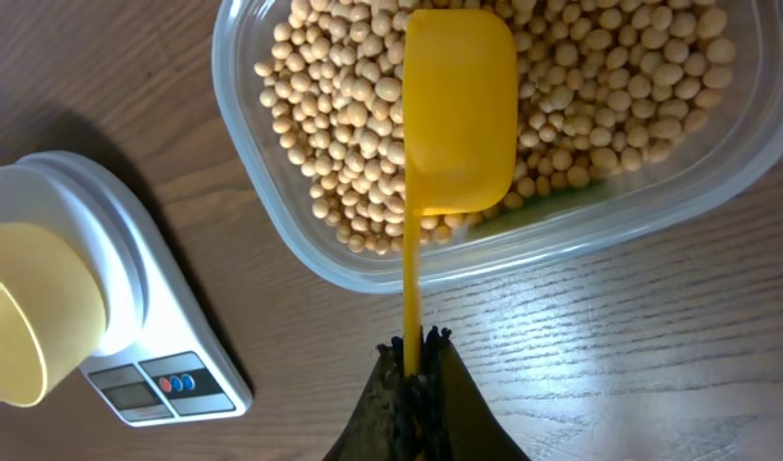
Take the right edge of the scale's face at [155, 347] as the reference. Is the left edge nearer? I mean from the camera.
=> no
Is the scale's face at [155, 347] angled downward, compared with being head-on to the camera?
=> yes
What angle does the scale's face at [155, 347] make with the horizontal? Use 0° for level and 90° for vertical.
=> 8°
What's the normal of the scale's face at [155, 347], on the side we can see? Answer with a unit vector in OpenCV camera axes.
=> [-0.32, 0.44, -0.84]
